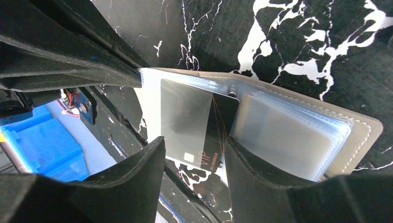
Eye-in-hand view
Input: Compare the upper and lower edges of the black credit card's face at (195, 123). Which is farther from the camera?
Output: lower
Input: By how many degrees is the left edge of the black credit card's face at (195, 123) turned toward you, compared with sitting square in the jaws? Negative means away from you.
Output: -21
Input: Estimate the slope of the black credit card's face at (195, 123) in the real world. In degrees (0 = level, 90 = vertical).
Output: 18 deg
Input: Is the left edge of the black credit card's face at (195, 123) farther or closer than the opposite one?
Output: farther
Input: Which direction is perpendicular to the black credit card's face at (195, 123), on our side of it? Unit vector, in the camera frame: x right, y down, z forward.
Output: [-0.35, 0.55, -0.76]
